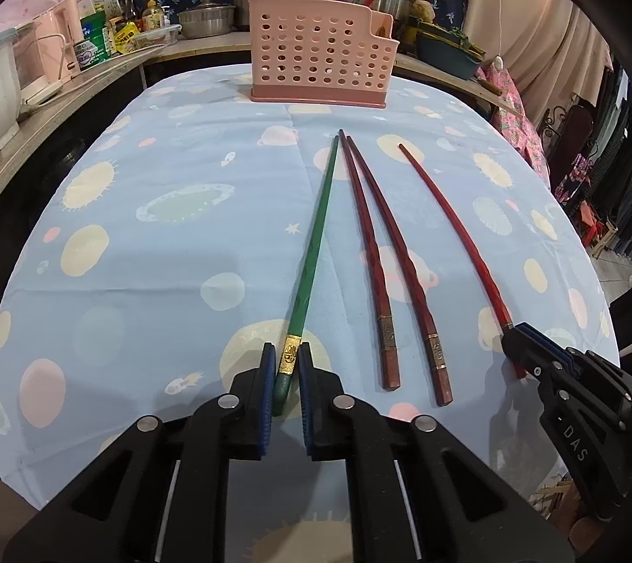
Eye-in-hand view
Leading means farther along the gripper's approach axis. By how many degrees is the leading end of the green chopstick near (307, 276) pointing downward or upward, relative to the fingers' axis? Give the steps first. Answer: Ends: upper (336, 135); lower (274, 415)
Axis, lower to upper (right, down, forward): [0.17, -0.84, 0.52]
Fingers: [-0.12, -0.27, 0.96]
Result: upward by 44°
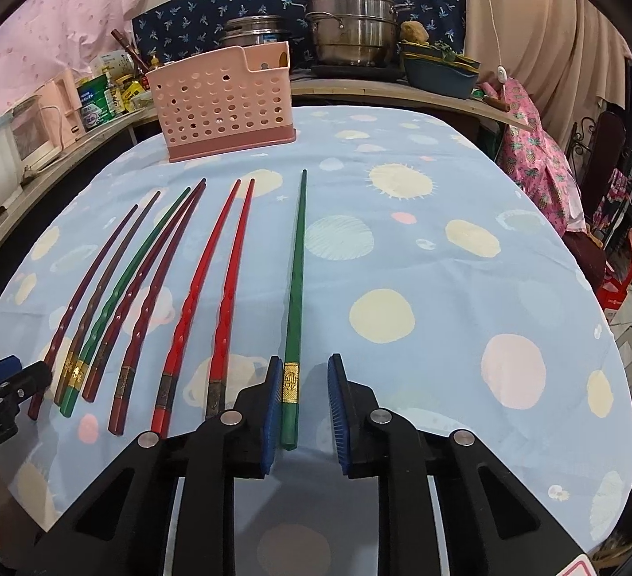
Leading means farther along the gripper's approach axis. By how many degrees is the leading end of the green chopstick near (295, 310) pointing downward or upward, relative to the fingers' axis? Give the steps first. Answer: Ends: upper (304, 169); lower (288, 449)
Axis, lower to upper (right, down, forward): [0.00, -0.76, 0.65]
Fingers: [-0.03, -0.22, 0.97]
Result: upward by 37°
